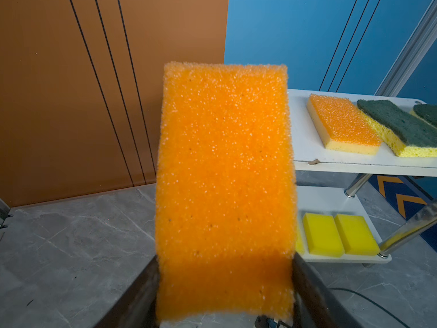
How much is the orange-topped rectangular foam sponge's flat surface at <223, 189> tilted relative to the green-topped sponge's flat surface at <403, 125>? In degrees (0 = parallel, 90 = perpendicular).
33 deg.
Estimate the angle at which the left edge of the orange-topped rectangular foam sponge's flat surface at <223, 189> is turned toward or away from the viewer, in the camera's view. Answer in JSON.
{"direction": "toward", "degrees": 2}
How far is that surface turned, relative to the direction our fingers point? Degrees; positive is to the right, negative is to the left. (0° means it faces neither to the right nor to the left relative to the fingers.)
3
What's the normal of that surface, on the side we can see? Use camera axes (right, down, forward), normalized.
x=0.00, y=-0.18, z=-0.98
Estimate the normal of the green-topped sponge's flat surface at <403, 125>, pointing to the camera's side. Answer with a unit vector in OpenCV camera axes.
x=0.03, y=-0.69, z=-0.72
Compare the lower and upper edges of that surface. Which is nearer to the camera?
Lower.
